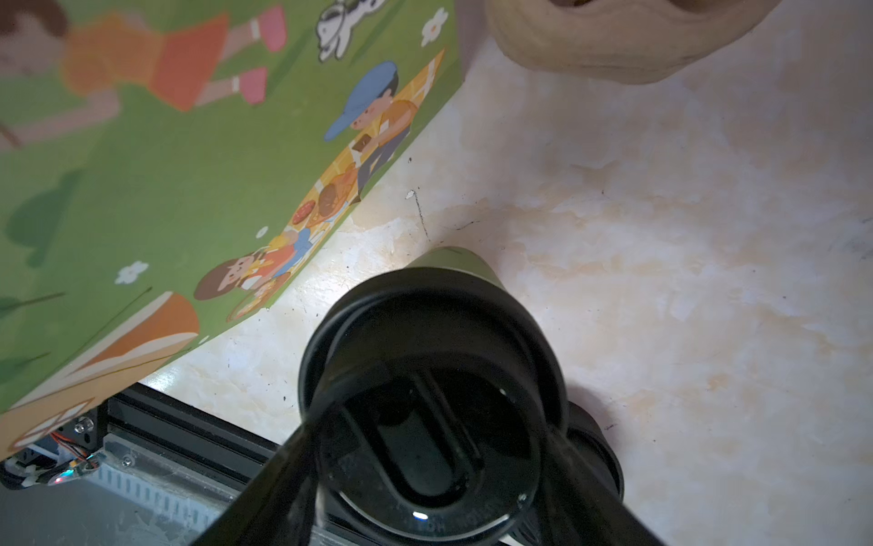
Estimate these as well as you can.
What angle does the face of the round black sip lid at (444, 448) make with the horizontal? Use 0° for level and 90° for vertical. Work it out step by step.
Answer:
Normal (right, down, forward): [-0.03, 0.26, -0.96]
Up: [-0.11, 0.26, -0.96]
Result: 5°
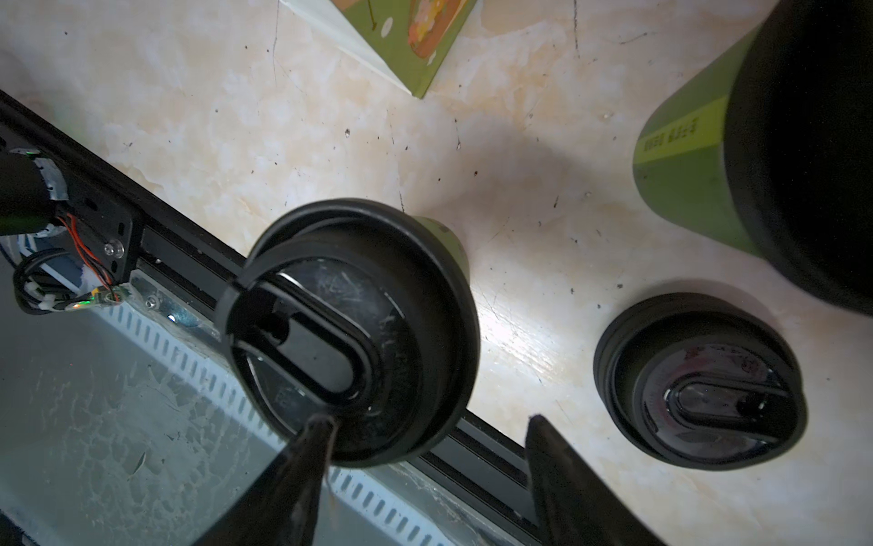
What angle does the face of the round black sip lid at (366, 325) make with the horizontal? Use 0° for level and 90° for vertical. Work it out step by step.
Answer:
Normal (right, down, forward): [-0.17, 0.25, -0.95]
Up: [-0.20, 0.22, -0.95]
Result: 2°
